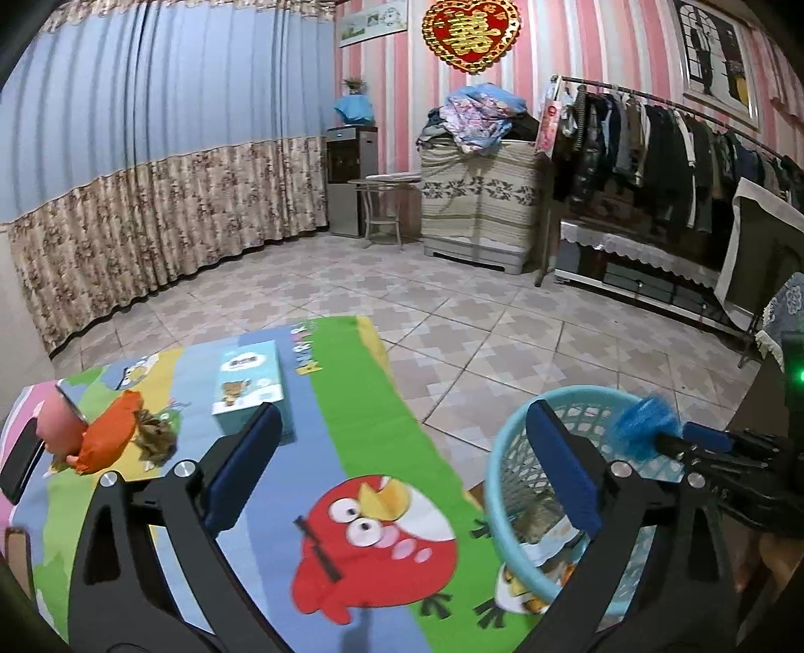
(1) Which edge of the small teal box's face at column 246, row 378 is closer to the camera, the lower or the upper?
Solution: lower
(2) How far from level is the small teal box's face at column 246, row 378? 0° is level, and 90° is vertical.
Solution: 1°
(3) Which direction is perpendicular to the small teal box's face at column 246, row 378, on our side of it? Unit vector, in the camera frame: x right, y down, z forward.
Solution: x=-0.01, y=-0.86, z=-0.51
